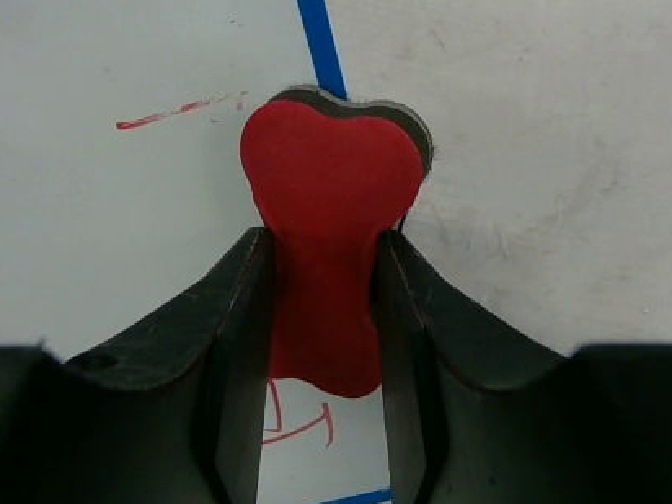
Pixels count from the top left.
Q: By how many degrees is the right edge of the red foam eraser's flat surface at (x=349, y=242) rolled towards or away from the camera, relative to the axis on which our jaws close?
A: 9 deg towards the camera
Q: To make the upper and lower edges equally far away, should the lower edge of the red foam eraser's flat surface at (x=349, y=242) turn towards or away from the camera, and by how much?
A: Turn it 25 deg towards the camera
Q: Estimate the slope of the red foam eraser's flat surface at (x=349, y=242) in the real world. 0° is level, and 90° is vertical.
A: 28 deg
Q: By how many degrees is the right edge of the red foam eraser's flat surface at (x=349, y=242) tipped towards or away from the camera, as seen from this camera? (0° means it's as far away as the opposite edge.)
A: 7 deg towards the camera
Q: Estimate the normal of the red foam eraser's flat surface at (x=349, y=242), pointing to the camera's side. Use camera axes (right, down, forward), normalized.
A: [-0.14, 0.44, -0.89]
